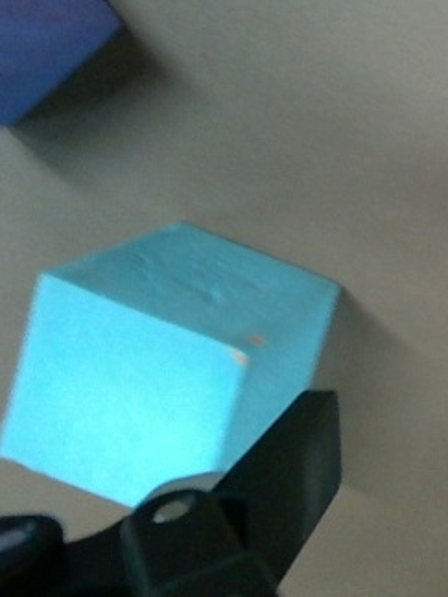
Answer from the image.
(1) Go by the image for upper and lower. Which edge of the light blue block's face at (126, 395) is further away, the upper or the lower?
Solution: Lower
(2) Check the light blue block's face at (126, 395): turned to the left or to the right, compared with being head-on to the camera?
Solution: Left
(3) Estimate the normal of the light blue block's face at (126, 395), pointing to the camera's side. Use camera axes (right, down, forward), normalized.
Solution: [-0.49, 0.30, -0.82]
